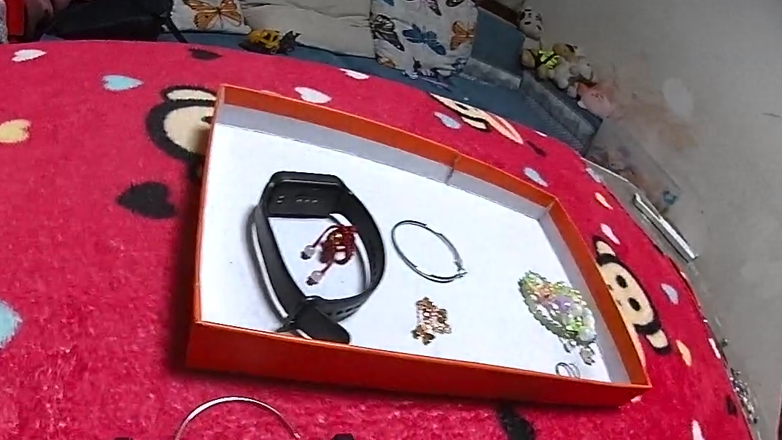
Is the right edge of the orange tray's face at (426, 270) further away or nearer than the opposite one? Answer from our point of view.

further away

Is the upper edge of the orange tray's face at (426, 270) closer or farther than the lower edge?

farther

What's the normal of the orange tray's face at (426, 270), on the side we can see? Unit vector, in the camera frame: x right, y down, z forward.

(0.45, -0.71, -0.54)

